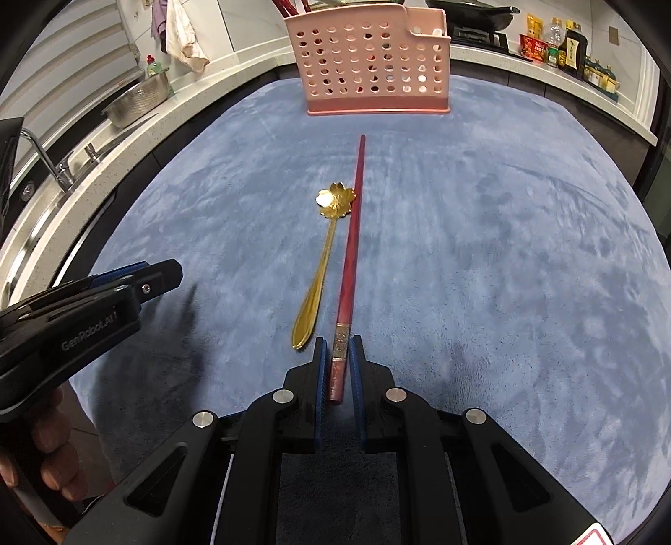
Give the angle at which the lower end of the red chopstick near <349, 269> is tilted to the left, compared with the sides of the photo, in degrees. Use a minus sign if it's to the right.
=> 6
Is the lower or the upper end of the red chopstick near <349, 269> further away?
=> Upper.
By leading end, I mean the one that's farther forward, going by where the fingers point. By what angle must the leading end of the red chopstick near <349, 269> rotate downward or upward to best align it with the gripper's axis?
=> Turn it 44° down.
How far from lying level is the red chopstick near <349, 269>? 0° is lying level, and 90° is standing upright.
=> 1°.
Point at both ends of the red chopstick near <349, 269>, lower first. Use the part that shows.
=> <334, 403> and <363, 135>
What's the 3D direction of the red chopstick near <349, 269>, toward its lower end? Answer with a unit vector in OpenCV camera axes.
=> x=-0.12, y=0.83, z=-0.54
